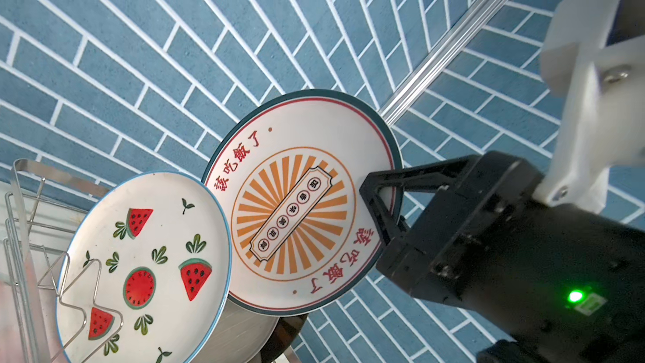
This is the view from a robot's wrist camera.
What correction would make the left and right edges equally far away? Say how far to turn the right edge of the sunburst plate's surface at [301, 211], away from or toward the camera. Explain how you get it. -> Normal (right, down, forward): (-0.23, -0.36, -0.91)
Result: Turn it 17° away from the camera
